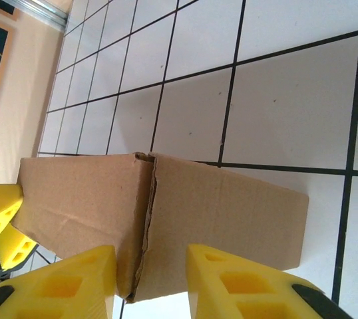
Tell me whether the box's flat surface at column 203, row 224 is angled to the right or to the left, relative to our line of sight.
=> To the right.
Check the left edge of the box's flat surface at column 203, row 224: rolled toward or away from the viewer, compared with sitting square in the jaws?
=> Toward the viewer.
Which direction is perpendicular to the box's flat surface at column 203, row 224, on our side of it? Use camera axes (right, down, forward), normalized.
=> [0.73, 0.01, -0.69]
